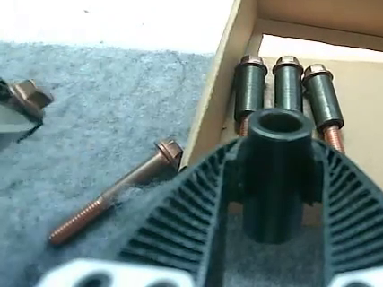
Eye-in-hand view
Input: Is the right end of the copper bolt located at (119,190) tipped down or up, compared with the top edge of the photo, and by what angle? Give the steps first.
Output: Ends: right (179,145); left (50,241)
Result: up by 37 degrees
